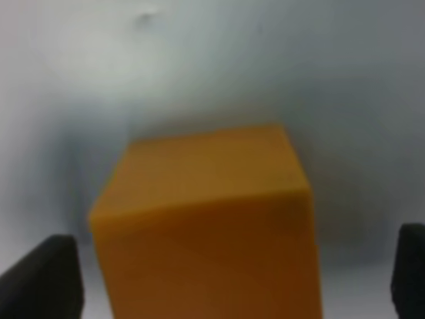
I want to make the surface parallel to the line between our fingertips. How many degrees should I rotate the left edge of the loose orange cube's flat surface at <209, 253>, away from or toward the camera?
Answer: Turn it 1 degree away from the camera
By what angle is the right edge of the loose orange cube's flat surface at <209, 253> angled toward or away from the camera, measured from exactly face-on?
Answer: 2 degrees away
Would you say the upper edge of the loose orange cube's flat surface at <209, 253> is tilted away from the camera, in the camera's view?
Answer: No
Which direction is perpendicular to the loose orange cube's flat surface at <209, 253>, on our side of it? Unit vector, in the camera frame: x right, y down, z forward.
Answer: (0.04, 0.34, -0.94)
